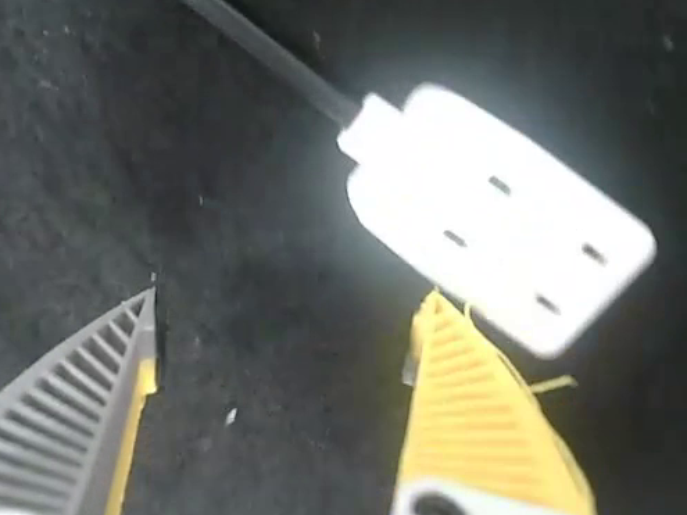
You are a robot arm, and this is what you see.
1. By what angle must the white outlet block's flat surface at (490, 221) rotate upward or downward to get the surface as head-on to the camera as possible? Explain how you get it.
Normal (right, down, forward): x=0.12, y=0.36, z=-0.93
Result: turn it 19° up
